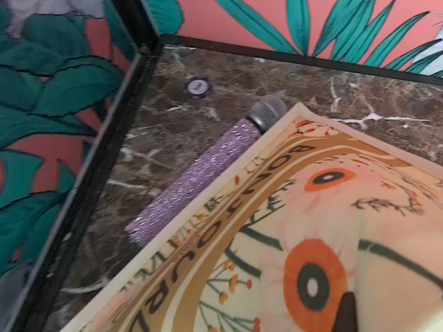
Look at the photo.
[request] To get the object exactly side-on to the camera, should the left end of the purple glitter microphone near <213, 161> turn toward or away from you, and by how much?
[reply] Turn it 7 deg away from me.
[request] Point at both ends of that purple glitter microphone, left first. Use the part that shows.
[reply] <130, 239> and <280, 98>
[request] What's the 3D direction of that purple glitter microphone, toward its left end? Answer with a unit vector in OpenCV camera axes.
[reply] (-0.71, 0.70, -0.12)
